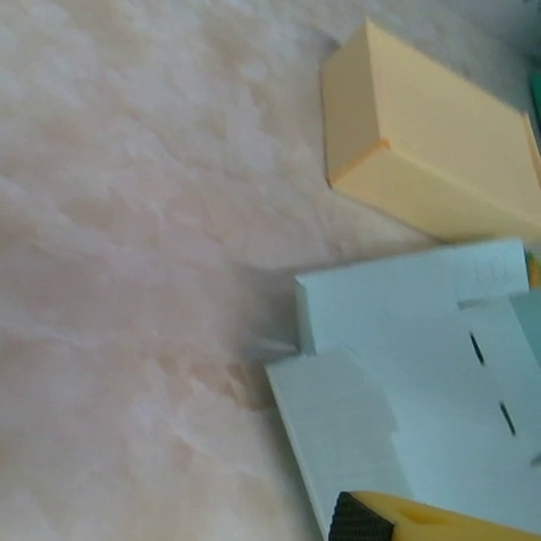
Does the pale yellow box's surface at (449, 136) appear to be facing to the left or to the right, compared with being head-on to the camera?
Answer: right
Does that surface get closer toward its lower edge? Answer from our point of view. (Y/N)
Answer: Y
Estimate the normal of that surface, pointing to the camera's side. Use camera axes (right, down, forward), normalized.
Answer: x=0.63, y=-0.40, z=-0.67
